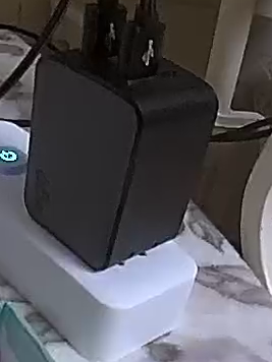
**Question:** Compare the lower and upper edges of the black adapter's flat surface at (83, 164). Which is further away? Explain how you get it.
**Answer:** Normal (right, down, forward): x=-0.65, y=0.29, z=-0.71
Result: Lower.

